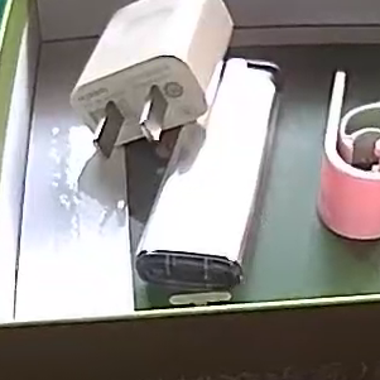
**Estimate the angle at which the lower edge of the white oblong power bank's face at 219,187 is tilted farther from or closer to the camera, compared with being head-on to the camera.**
50° closer

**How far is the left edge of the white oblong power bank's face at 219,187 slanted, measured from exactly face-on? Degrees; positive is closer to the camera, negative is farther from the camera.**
0

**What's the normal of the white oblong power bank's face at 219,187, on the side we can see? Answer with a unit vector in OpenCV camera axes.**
[-0.02, -0.76, -0.65]

